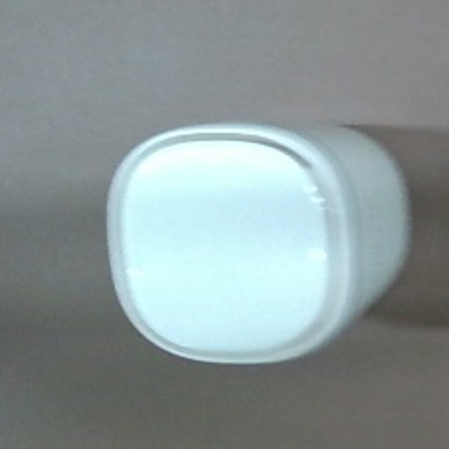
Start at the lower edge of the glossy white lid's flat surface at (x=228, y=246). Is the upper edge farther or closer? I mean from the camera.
Closer.
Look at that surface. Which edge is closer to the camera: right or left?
The right edge.
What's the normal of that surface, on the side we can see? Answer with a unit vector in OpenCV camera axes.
x=-0.45, y=0.17, z=-0.88
